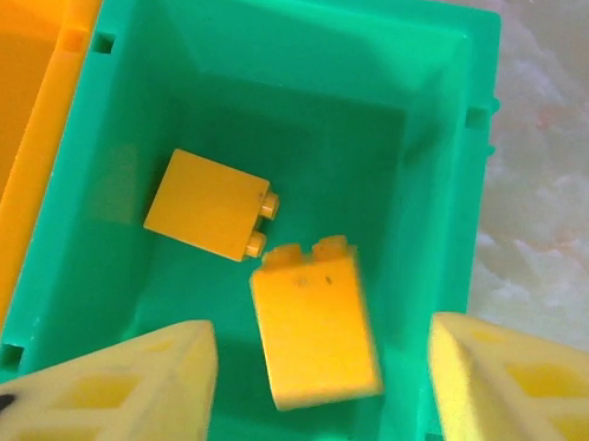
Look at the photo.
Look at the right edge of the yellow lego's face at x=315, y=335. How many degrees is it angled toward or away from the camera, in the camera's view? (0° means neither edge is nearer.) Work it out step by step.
Normal (right, down, forward): x=-0.04, y=-0.09, z=-1.00
Result: 0 degrees
